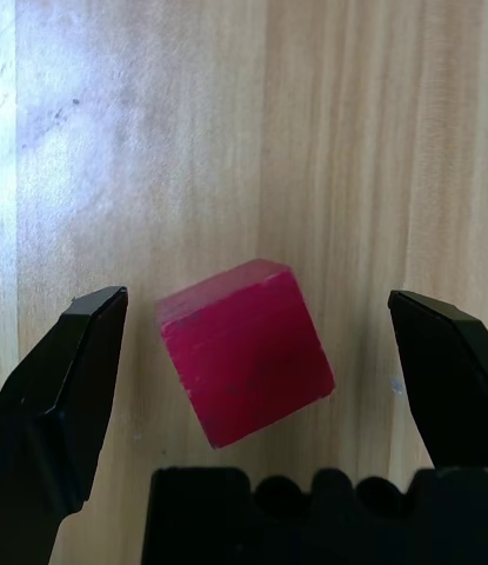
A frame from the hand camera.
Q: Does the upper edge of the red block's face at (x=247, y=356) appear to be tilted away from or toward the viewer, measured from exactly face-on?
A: toward
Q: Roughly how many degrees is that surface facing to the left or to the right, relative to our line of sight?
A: right by 13 deg
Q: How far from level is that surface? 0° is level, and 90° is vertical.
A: 1 deg
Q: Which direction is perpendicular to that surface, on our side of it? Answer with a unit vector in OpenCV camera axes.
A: [0.20, 0.12, -0.97]
